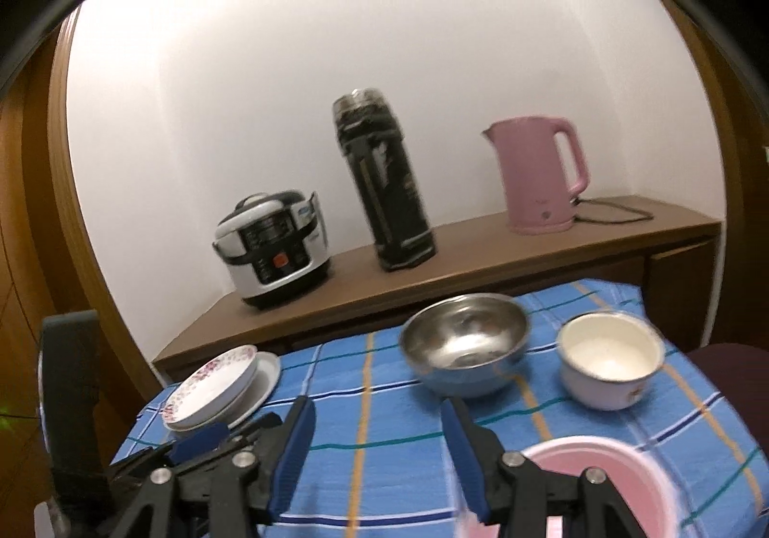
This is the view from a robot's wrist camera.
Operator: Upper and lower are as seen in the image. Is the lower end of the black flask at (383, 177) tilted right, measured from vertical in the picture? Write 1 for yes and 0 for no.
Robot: 1
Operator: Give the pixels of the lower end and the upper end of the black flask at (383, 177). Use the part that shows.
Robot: (409, 267) and (354, 90)
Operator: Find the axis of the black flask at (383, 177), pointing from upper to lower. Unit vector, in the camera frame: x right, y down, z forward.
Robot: x=0.28, y=0.93, z=0.25
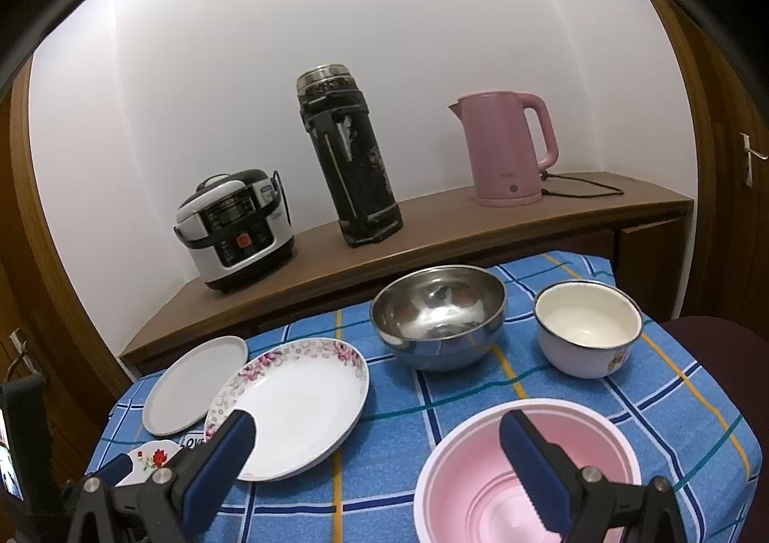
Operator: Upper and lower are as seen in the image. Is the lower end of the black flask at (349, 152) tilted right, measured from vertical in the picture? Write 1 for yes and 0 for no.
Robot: 1
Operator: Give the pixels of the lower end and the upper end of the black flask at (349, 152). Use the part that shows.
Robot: (377, 242) and (319, 65)
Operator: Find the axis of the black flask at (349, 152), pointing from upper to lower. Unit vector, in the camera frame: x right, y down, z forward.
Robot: x=0.26, y=0.89, z=0.37
